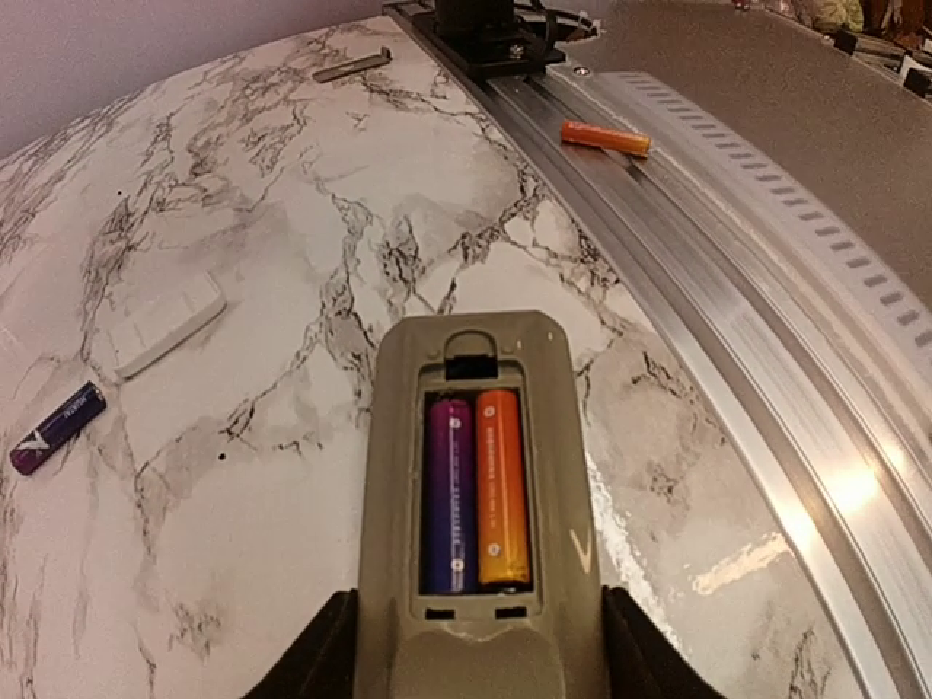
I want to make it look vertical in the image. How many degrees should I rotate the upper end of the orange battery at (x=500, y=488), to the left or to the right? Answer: Turn it right by 2 degrees
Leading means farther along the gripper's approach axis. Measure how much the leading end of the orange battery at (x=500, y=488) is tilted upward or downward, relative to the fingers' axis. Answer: Up by 28 degrees
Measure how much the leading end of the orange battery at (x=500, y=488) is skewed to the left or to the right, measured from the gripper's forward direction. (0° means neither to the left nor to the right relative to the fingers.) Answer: 0 degrees
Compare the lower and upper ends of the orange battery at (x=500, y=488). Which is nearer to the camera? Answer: Lower
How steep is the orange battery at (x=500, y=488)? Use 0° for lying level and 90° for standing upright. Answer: 0 degrees
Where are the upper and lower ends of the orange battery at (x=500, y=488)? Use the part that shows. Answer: (x=497, y=390) and (x=503, y=587)
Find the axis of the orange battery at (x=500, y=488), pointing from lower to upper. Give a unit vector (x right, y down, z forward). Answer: x=0.01, y=-0.77, z=0.63
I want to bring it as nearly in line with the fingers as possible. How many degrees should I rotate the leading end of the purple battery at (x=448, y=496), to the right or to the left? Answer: Turn it right by 1 degree
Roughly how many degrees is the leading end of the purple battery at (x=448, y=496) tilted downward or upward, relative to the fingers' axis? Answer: Up by 30 degrees
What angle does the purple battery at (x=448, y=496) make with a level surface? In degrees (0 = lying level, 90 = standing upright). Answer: 1 degree
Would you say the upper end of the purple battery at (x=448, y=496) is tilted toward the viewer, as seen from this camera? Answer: Nope
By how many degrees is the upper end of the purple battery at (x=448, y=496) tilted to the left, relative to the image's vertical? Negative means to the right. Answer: 0
